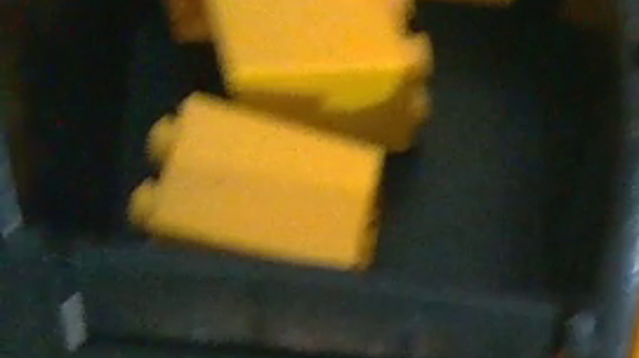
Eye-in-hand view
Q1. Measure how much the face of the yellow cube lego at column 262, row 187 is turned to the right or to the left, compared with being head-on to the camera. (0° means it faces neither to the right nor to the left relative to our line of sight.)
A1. 3° left

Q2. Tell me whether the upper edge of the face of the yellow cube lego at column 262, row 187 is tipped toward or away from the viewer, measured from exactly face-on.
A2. Away

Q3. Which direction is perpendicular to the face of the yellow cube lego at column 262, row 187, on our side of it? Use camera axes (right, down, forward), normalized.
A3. [0.00, -0.54, -0.84]

